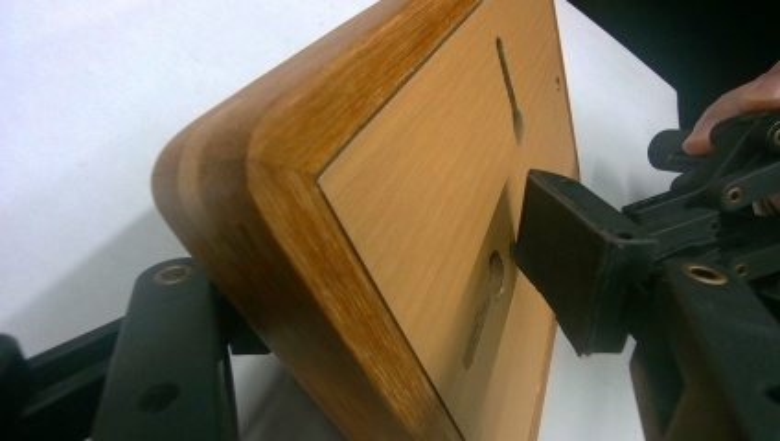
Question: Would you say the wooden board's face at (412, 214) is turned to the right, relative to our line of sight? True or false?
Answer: True.

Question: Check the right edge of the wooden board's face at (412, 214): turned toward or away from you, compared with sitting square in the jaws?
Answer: Away.

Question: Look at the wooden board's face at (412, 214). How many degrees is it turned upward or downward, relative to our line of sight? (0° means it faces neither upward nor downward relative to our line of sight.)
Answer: 5 degrees up.

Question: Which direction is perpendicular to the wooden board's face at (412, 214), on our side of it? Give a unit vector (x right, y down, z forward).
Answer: (0.80, -0.04, -0.60)

